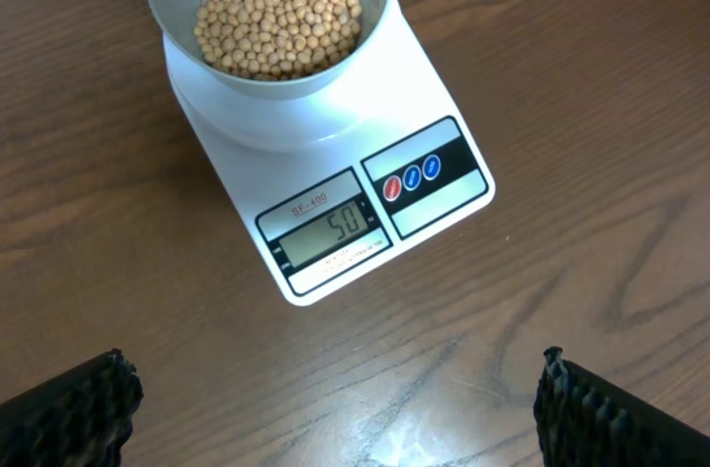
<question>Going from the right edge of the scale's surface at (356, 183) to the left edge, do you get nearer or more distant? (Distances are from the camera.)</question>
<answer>nearer</answer>
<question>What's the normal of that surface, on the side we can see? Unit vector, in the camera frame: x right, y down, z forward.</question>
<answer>(0.16, -0.03, -0.99)</answer>
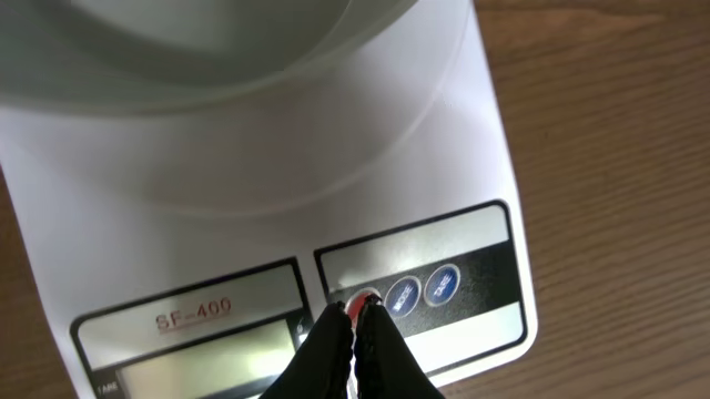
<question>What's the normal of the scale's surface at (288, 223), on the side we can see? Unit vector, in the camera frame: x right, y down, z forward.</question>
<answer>(0.17, 0.10, -0.98)</answer>
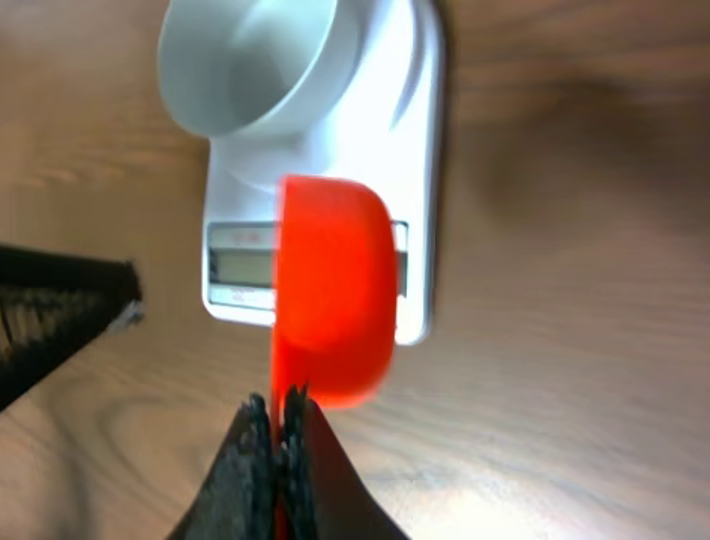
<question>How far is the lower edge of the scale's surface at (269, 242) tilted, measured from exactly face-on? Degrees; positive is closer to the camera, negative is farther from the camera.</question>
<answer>3</answer>
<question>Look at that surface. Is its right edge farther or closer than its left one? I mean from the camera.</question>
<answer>closer</answer>
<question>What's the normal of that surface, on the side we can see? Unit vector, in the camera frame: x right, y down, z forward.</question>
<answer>(-0.44, 0.00, -0.90)</answer>
